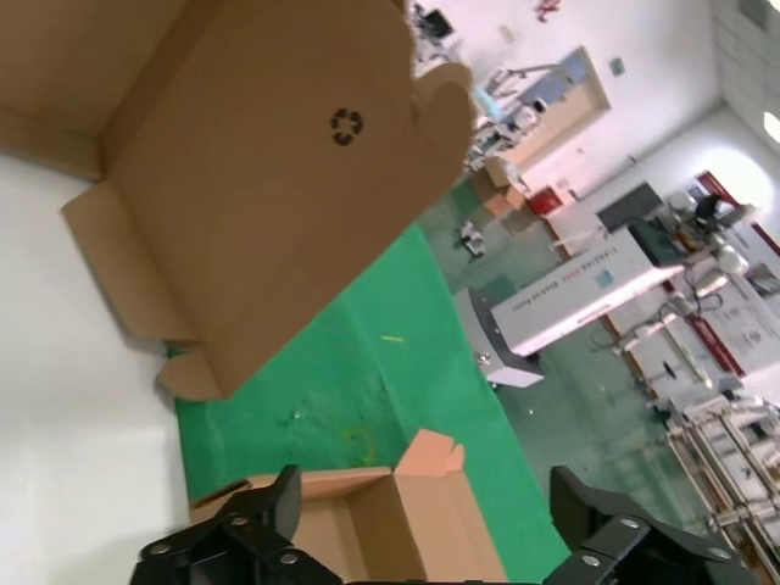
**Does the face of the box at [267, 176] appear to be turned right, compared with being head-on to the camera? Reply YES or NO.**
NO

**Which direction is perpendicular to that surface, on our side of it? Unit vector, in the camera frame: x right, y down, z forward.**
x=-0.54, y=0.12, z=-0.83

